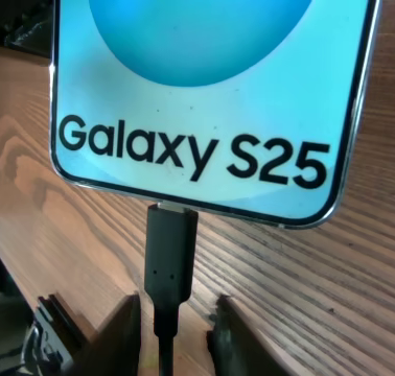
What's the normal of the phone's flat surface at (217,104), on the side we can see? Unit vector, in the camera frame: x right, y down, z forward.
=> [-0.33, 0.15, -0.93]
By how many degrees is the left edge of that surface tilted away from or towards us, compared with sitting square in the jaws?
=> Away from us by 22 degrees.
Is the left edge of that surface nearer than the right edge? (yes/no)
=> No.
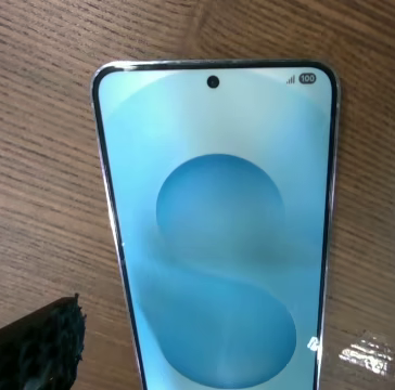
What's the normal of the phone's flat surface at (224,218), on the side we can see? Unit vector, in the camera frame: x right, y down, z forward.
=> [-0.17, 0.35, -0.92]
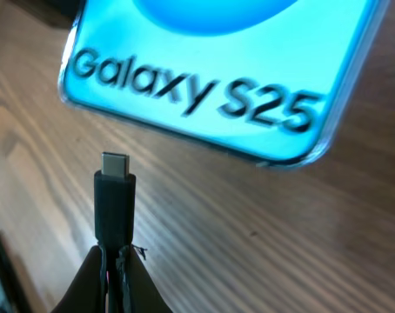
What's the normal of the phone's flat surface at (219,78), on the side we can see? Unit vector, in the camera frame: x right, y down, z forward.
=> [-0.16, -0.01, -0.99]
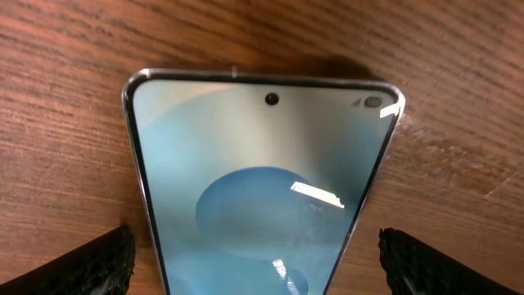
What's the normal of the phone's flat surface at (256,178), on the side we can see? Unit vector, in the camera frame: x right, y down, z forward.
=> [0.12, 0.55, -0.83]
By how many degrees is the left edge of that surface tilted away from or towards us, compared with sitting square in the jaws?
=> Towards us by 8 degrees.
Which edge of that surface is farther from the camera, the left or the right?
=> The right edge.
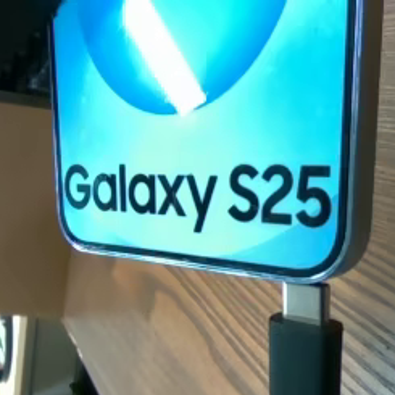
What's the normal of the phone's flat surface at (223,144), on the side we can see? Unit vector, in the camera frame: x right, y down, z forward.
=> [-0.70, 0.01, -0.71]
